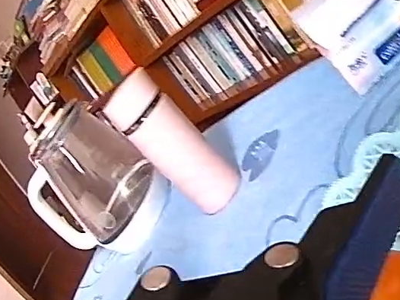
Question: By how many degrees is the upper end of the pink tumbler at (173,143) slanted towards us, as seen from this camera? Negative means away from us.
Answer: 14

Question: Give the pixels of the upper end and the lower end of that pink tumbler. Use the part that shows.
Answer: (123,80) and (227,203)

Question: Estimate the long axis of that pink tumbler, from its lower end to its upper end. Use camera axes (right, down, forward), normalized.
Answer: x=-0.66, y=-0.70, z=-0.28

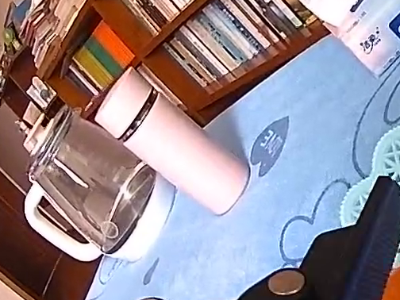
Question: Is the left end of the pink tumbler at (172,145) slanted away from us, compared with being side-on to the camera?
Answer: no

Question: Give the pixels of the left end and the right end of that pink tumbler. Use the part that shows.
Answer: (112,85) and (236,200)

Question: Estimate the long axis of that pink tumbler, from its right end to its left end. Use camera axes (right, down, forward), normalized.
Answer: x=-0.73, y=-0.62, z=-0.29

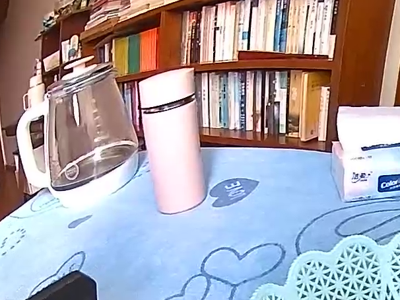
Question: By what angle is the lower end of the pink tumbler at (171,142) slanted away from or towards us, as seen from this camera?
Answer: away by 15 deg

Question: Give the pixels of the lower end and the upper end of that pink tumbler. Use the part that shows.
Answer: (185,211) and (163,72)

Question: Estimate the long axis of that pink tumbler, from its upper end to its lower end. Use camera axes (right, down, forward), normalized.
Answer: x=0.20, y=0.94, z=0.28

